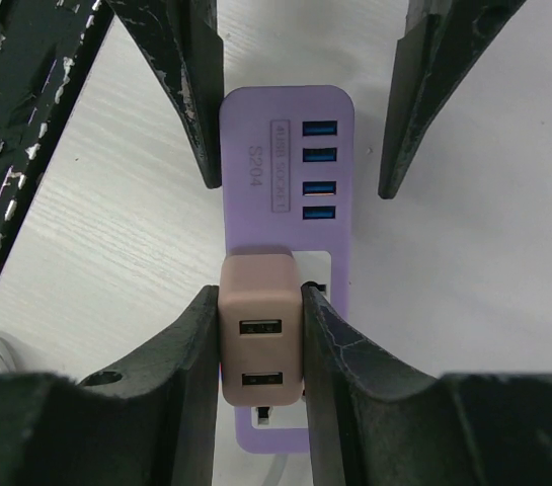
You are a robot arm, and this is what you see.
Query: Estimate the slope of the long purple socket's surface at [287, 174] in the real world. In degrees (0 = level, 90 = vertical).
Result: 12°
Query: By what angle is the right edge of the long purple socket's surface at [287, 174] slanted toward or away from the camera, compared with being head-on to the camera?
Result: 4° away from the camera
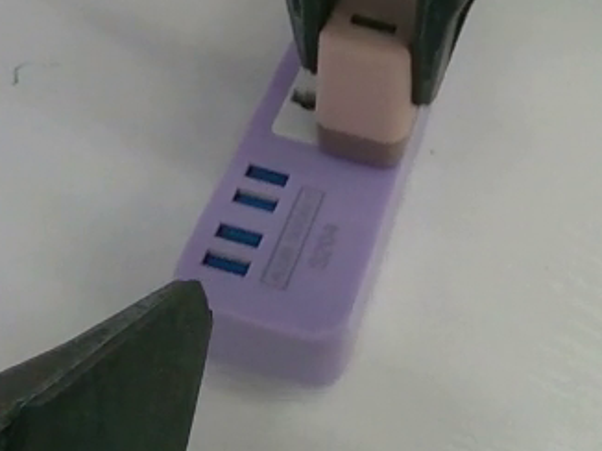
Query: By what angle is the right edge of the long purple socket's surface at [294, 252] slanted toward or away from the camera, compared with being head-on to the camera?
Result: 5° toward the camera
